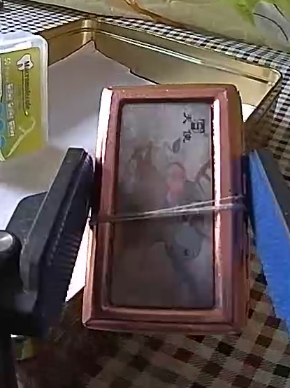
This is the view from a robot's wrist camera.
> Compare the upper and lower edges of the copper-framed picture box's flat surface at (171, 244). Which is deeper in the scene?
upper
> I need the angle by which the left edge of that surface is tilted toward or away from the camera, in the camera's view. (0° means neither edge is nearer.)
5° away
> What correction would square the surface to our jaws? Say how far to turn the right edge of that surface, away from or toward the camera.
turn it 6° away from the camera
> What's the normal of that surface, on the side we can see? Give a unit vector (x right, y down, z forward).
[-0.15, -0.26, -0.95]
